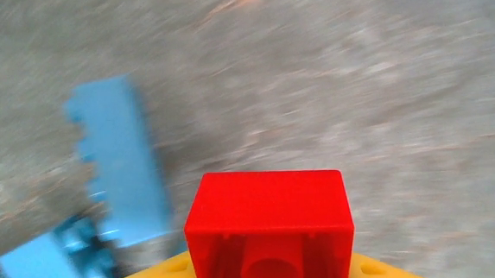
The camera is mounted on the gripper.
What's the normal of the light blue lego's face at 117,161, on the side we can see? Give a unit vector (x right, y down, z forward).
(0.19, 0.00, -0.98)

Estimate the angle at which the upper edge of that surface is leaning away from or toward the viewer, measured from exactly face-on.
toward the viewer by 3°

